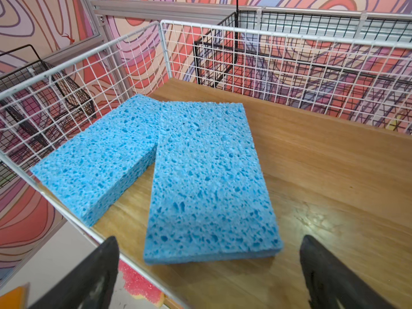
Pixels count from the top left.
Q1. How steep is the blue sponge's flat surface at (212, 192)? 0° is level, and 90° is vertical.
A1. 6°

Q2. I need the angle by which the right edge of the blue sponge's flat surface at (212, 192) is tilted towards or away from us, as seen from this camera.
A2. away from us by 4°

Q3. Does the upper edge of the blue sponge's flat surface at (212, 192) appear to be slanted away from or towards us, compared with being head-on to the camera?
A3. away from us

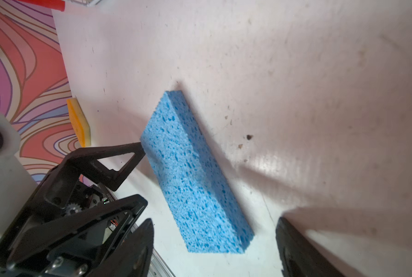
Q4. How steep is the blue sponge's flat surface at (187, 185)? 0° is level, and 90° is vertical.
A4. 1°

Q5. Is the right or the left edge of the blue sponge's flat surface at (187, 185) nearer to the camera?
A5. the right edge

